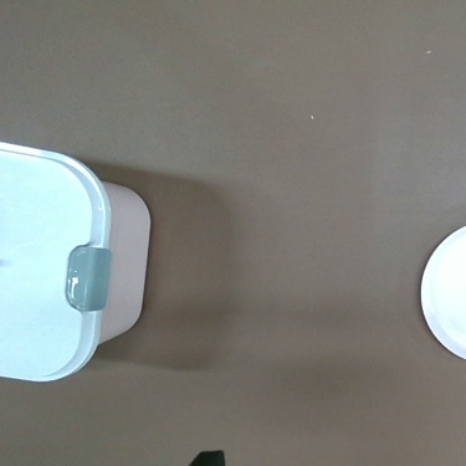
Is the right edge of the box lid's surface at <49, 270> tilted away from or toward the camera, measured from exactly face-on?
toward
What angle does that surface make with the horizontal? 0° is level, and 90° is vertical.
1 degree
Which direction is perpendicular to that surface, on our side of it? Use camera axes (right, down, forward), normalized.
(-0.36, 0.00, -0.93)
